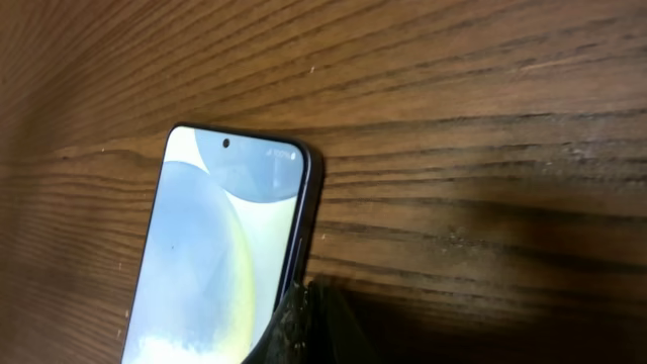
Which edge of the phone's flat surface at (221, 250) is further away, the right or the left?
Left
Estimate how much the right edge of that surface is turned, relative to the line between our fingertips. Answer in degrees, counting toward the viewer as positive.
31
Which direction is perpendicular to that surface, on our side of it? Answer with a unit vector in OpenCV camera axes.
x=-0.52, y=-0.11, z=-0.85
